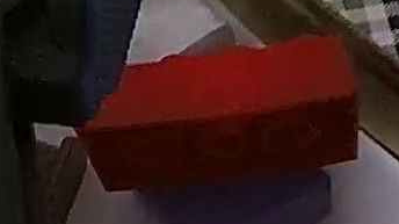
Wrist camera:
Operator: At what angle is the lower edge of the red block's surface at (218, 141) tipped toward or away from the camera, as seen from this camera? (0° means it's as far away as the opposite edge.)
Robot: 54 deg away.
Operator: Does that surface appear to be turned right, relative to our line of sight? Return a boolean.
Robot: True
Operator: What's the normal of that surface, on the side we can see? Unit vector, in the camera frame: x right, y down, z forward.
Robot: (0.10, 0.78, -0.62)
